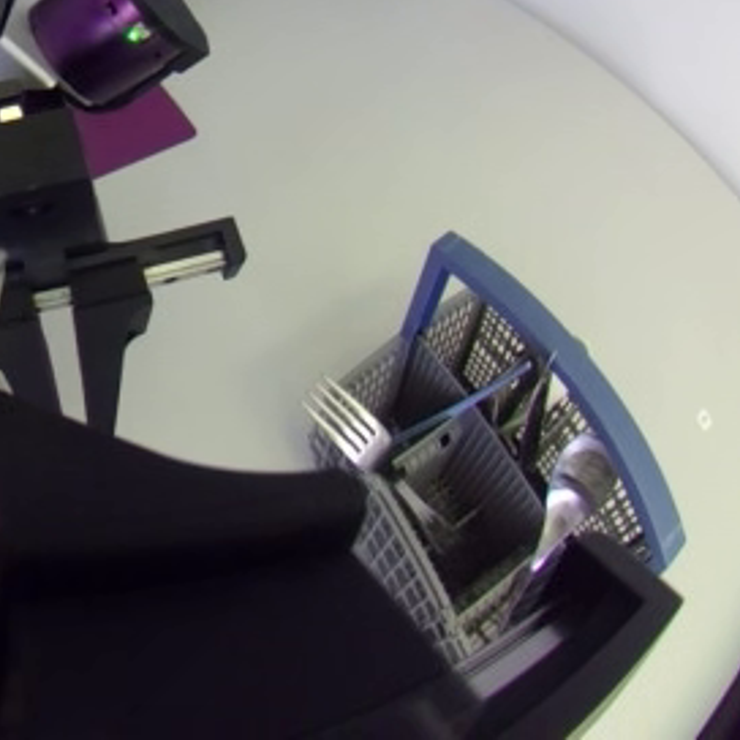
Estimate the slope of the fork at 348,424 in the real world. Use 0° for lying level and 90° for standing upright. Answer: 15 degrees
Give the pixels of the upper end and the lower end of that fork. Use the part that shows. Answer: 314,388 and 382,460
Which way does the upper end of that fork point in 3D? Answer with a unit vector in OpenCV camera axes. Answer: [-0.73, -0.68, 0.02]
